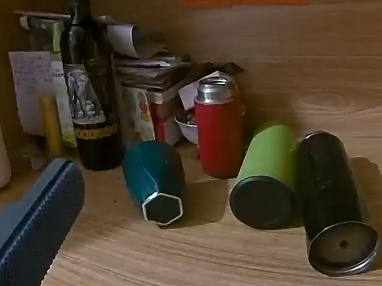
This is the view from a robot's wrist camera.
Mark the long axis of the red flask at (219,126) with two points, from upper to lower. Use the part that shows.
(216,73) and (223,178)
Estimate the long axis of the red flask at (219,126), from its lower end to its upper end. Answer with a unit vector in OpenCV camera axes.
[-0.08, -0.94, -0.34]
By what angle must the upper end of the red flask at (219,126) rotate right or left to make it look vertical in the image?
turn it 4 deg right
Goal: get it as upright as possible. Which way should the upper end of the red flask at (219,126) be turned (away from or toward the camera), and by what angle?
turn it 4 deg toward the camera
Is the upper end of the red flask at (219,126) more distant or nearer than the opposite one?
nearer
